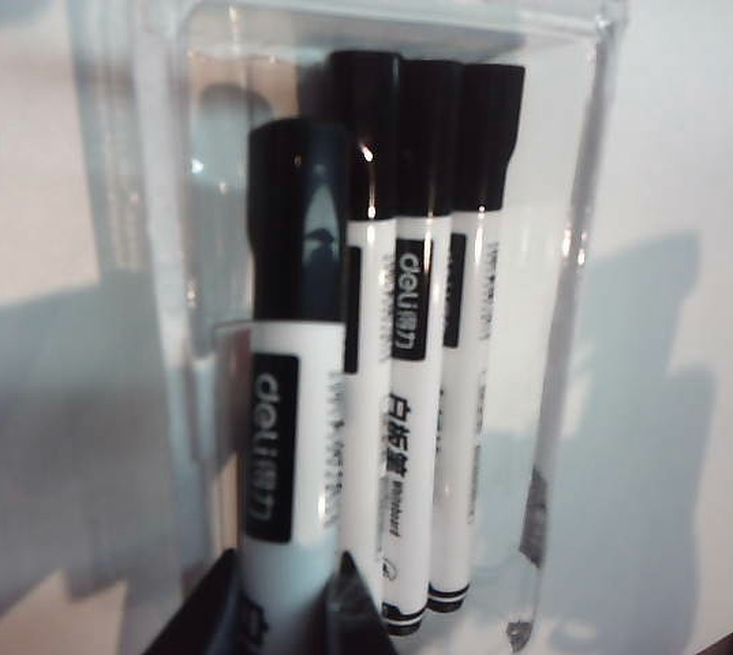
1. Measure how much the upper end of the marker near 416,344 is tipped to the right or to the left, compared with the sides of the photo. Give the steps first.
Ends: upper 430,60; lower 403,635
Result: right by 3°
